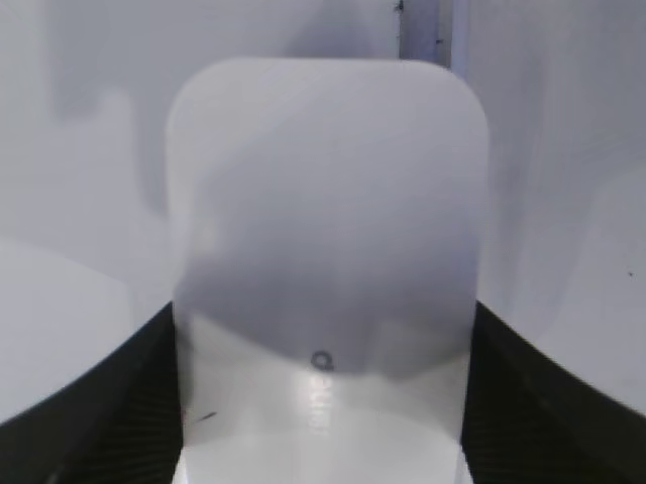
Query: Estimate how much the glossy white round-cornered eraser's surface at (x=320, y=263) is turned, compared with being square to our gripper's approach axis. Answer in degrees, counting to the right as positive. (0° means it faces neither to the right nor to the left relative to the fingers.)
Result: -3
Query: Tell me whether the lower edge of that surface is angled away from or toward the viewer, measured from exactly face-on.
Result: Away from the viewer.
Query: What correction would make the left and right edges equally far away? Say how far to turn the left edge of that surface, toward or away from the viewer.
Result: Turn it toward the viewer by 2 degrees.
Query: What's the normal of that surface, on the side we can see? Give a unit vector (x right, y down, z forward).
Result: [-0.03, 0.25, -0.97]
